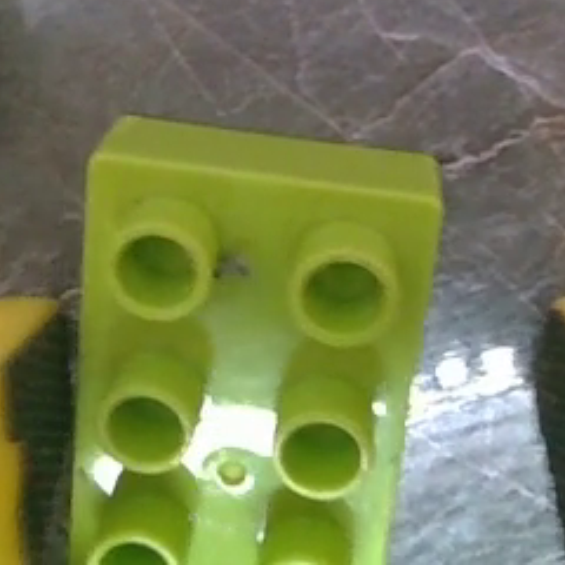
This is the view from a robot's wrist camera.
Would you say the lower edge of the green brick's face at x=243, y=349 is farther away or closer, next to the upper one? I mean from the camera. Farther away
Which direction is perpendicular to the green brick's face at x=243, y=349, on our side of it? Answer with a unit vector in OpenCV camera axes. [-0.09, 0.52, -0.85]
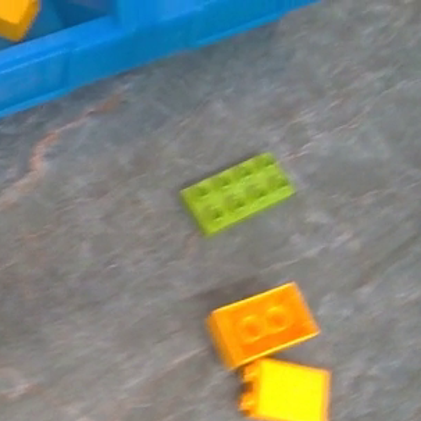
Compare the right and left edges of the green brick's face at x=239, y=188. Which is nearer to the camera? Left
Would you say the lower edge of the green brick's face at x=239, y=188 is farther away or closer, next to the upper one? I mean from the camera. Closer
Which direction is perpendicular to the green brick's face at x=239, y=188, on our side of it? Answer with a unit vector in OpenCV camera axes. [0.29, -0.46, -0.84]
